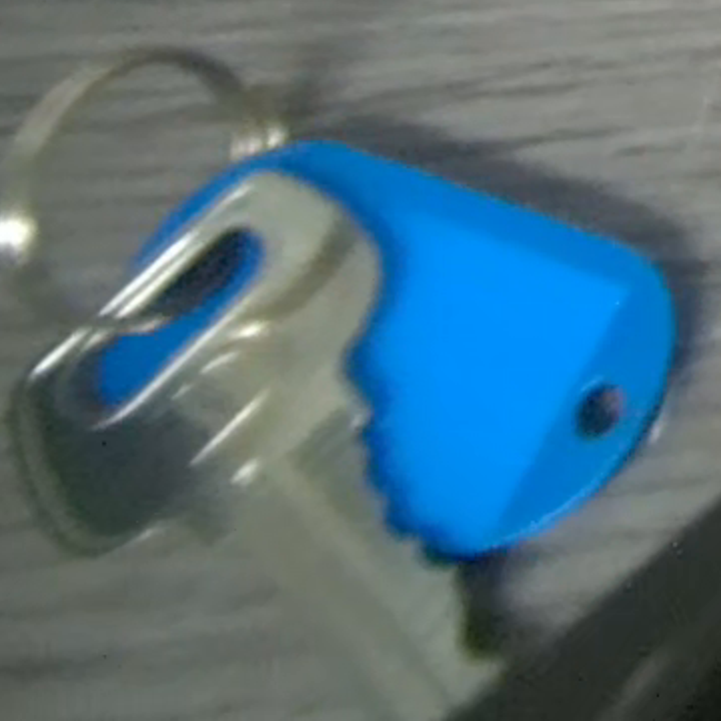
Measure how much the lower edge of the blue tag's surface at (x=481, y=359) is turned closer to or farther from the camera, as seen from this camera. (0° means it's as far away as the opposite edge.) 7 deg closer
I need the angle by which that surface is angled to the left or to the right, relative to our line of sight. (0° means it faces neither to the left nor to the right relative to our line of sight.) 37 deg left
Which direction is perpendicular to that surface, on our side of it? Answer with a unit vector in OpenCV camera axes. x=-0.63, y=-0.12, z=-0.76
